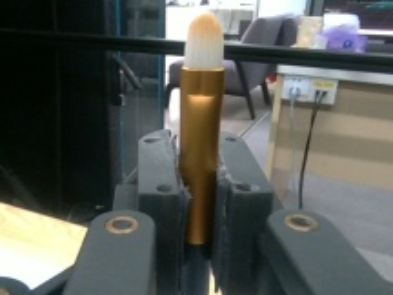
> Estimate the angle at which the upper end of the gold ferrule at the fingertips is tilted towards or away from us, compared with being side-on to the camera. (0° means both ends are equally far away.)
Towards by 5°
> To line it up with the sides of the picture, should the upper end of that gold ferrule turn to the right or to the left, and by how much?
0°
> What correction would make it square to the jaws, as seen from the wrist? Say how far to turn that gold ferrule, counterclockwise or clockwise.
Turn it CW by 1°
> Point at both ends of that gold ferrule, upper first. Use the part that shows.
[201, 68] and [200, 243]
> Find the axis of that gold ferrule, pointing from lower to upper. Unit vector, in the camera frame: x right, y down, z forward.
[0.00, -1.00, -0.06]
